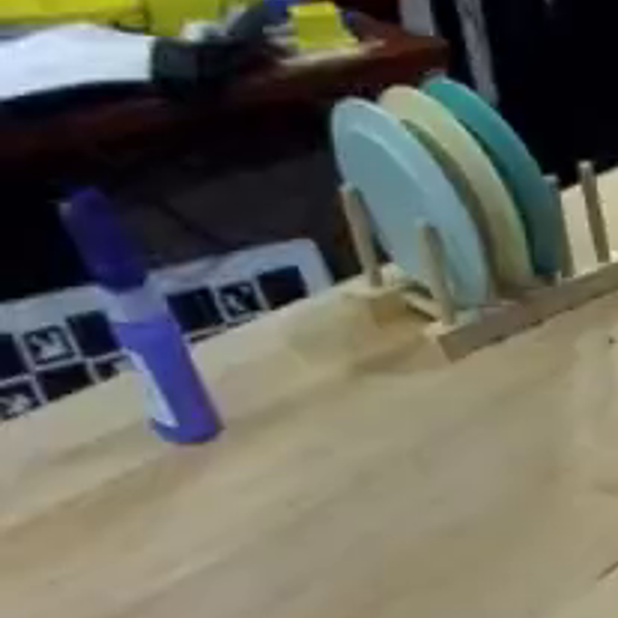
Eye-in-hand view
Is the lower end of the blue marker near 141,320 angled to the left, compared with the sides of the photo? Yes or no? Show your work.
Ends: lower 199,441; upper 79,190
Result: no
